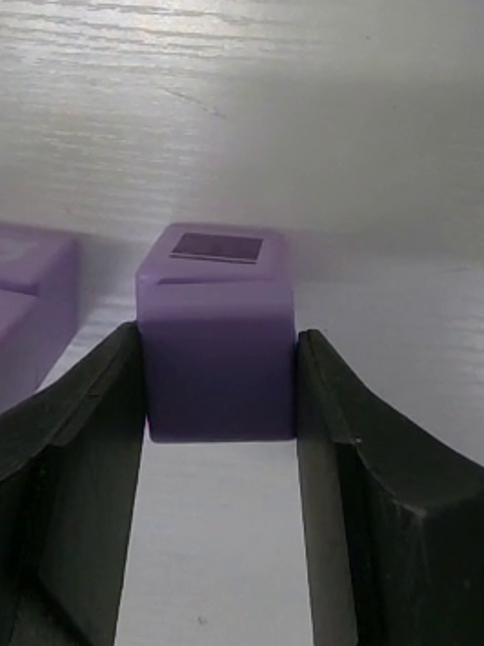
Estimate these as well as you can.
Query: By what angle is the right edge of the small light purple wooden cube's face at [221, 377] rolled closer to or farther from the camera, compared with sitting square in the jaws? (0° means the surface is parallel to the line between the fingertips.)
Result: 2° closer
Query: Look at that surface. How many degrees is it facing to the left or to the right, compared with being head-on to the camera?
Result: 6° left
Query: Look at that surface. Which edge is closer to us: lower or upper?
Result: upper
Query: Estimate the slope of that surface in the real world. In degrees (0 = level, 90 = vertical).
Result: 5°
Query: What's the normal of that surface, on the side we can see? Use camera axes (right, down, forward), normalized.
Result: x=-0.06, y=0.36, z=-0.93
